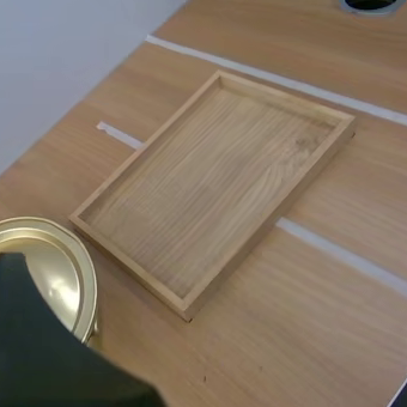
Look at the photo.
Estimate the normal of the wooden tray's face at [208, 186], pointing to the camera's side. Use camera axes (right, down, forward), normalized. [-0.11, -0.54, -0.84]
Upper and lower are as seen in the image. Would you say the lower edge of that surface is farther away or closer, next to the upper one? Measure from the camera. closer
